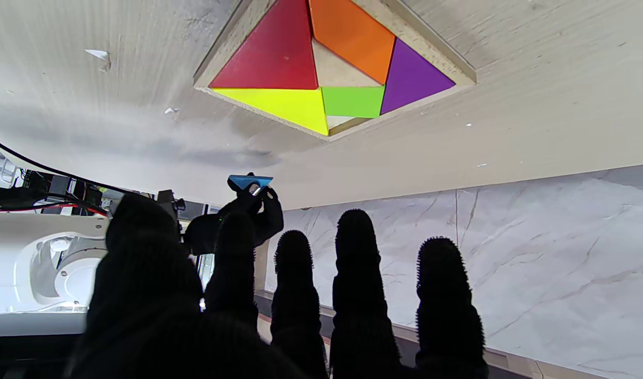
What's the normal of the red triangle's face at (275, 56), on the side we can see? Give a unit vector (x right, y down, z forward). x=-0.10, y=0.97, z=-0.24
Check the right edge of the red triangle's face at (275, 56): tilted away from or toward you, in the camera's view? toward
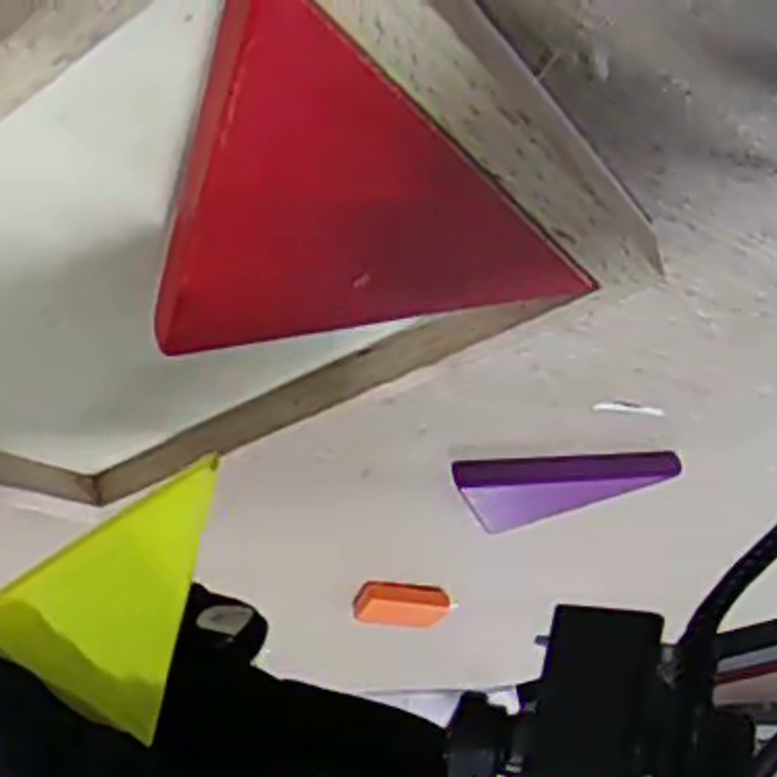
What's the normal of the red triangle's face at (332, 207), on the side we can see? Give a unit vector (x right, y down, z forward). x=0.24, y=0.90, z=-0.37
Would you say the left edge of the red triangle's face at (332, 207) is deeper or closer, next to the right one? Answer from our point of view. closer
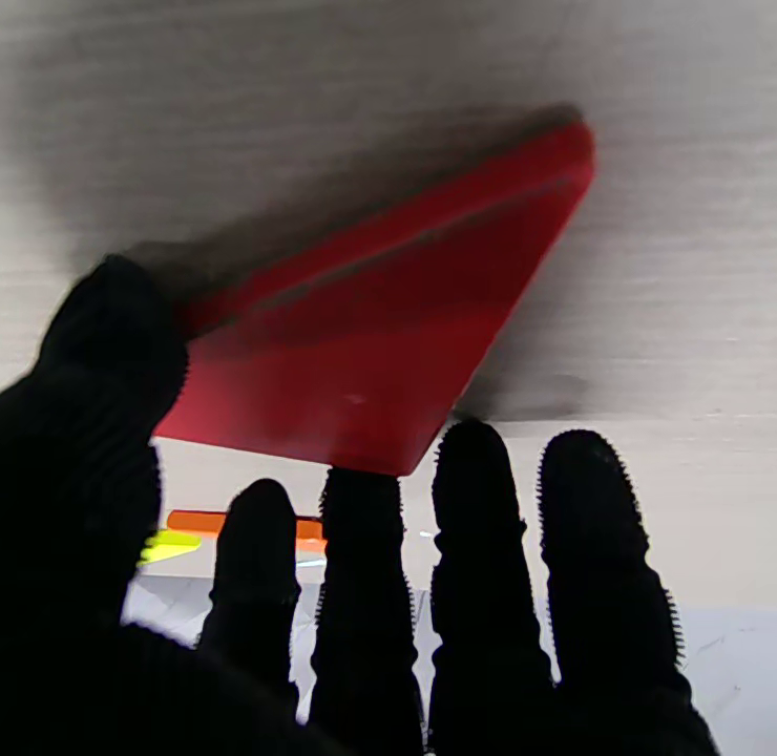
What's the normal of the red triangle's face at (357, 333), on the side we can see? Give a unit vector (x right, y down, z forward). x=-0.03, y=0.82, z=-0.56
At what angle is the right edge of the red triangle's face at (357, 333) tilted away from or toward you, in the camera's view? toward by 6°
